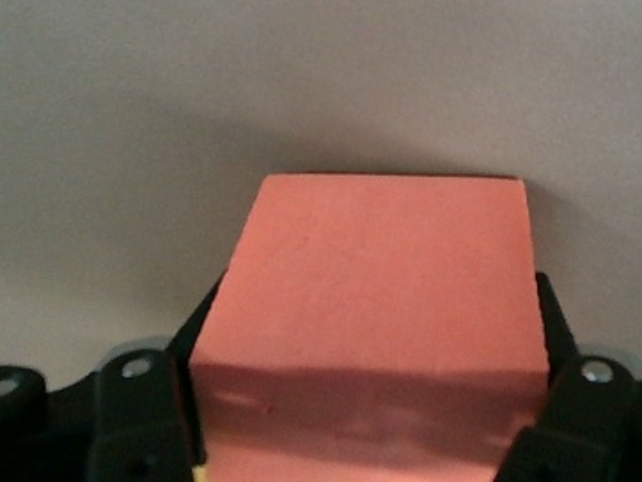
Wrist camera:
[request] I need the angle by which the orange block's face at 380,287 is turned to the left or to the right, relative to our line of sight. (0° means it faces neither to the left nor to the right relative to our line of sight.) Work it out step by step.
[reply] Normal (right, down, forward): x=-0.06, y=-0.77, z=-0.64
Result: 2° to the left
